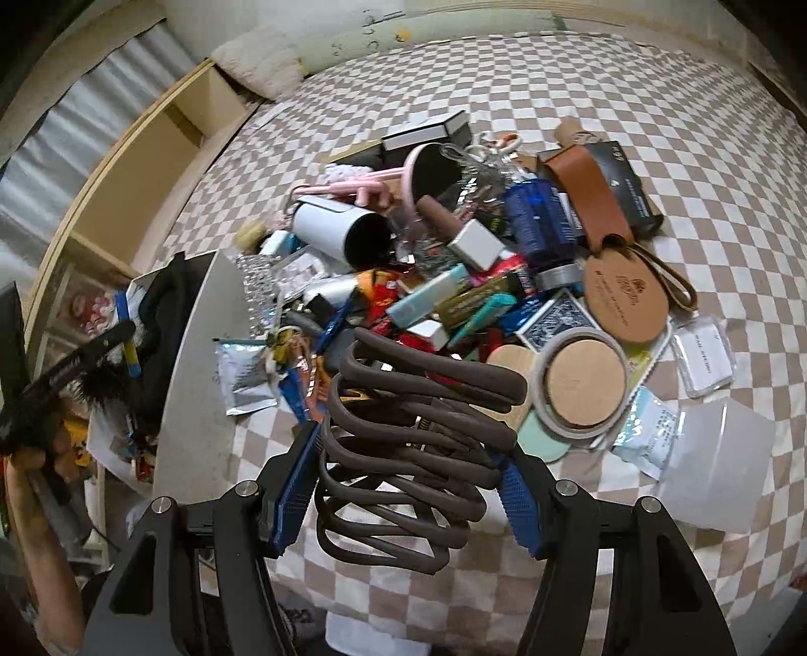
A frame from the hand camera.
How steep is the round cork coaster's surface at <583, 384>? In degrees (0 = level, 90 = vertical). 17 deg.
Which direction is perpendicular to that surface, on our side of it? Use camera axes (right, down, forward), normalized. [-0.24, -0.14, -0.96]
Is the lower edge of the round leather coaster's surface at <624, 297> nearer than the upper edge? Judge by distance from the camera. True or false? True.
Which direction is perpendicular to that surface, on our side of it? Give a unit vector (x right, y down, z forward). [-0.17, -0.30, -0.94]
